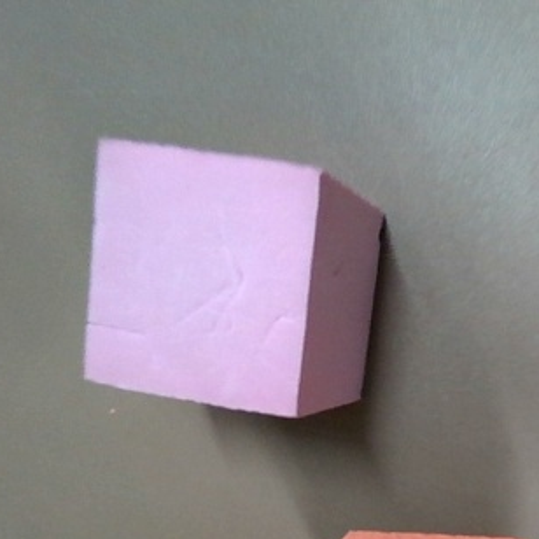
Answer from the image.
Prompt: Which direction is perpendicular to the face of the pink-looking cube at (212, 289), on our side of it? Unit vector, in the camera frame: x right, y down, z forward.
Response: [-0.40, -0.09, -0.91]

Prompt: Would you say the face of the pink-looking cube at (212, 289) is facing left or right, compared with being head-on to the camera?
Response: Left

